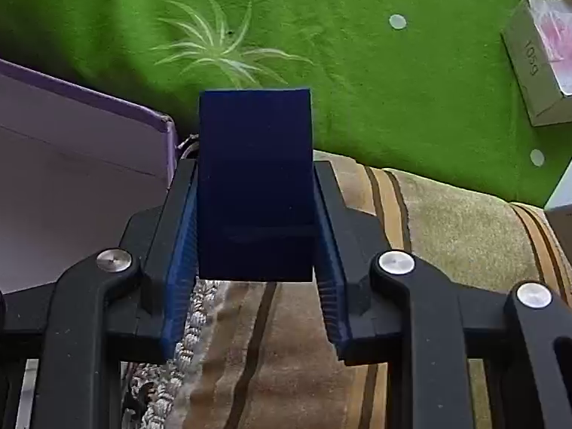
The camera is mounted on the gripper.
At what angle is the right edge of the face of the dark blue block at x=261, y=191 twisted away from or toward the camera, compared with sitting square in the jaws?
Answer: 3° toward
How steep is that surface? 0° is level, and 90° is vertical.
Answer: 15°
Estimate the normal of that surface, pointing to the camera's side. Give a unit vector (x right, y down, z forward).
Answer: (0.03, 0.02, -1.00)
